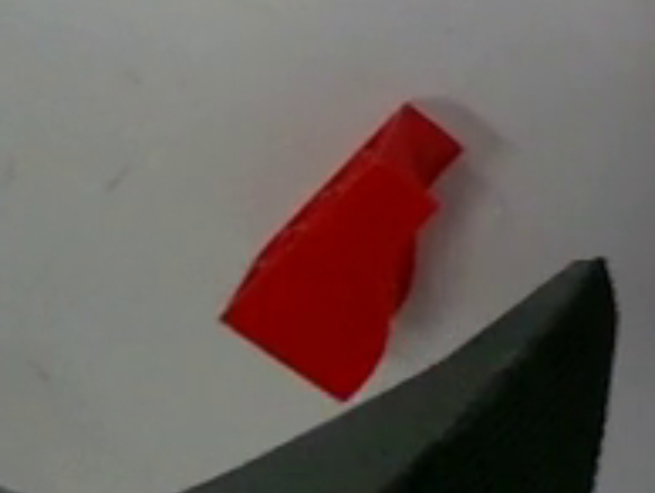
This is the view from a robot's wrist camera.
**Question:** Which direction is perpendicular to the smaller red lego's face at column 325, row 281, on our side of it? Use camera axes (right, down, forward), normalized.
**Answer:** x=-0.23, y=0.45, z=-0.86

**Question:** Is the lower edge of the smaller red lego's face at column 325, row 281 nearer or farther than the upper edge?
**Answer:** Farther

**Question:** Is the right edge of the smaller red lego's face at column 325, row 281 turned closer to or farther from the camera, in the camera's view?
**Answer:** Closer

